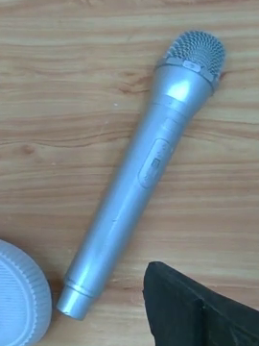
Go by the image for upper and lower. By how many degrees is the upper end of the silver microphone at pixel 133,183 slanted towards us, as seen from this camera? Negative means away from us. -9
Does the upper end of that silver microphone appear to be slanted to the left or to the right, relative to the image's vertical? To the right.
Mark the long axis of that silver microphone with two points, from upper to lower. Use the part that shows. 206,32 and 68,316
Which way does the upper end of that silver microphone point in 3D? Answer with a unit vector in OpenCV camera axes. [0.42, -0.89, 0.16]
